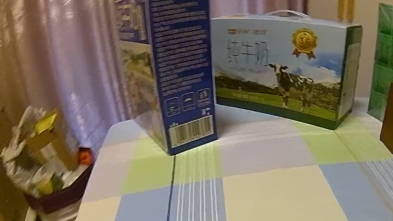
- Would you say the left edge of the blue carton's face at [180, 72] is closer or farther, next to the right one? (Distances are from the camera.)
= Closer
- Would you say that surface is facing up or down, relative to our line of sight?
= Down
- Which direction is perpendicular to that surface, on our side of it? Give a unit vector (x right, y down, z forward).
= (0.44, 0.29, -0.85)
